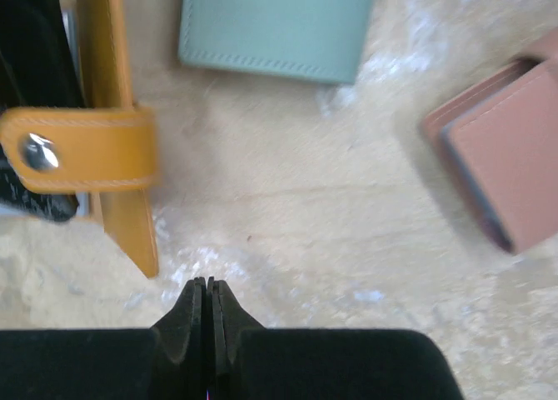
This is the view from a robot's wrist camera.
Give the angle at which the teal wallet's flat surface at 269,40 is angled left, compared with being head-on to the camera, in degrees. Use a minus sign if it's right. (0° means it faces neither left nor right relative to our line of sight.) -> -10
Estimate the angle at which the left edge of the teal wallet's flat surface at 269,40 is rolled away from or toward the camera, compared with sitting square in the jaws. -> toward by 1°
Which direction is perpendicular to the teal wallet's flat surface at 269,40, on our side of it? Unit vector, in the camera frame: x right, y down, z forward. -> (0.21, 0.28, -0.94)
